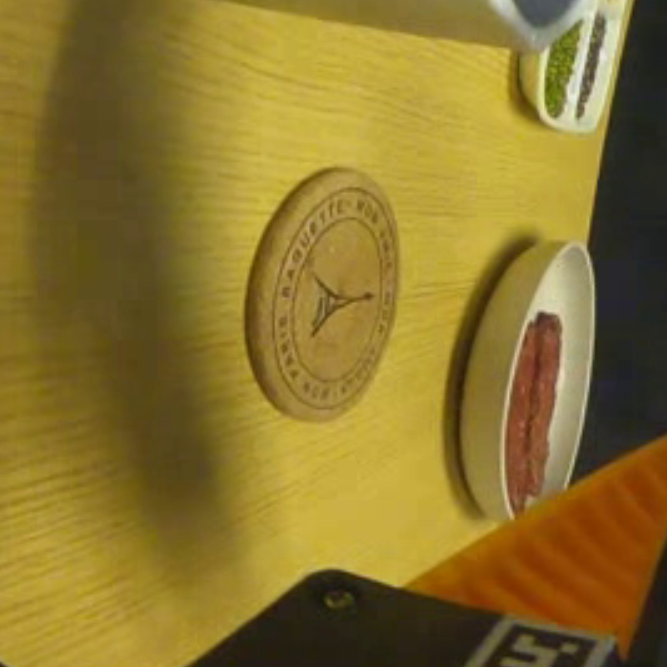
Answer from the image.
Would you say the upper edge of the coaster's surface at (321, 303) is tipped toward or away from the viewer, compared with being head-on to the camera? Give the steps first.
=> Normal (right, down, forward): x=0.86, y=0.18, z=-0.48
Result: toward the viewer
